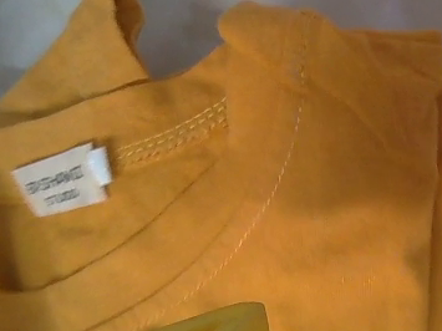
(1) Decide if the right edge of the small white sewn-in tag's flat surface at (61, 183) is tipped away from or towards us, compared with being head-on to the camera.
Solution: towards us
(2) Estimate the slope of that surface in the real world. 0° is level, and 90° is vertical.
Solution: 11°
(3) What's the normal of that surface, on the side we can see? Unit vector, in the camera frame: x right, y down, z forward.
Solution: (-0.60, 0.24, -0.76)
